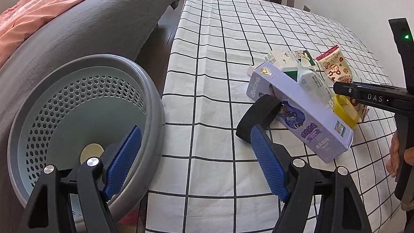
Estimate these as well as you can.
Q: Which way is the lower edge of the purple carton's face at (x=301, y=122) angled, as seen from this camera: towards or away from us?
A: away
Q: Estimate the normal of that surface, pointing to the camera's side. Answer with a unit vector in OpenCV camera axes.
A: (-0.74, 0.53, -0.41)
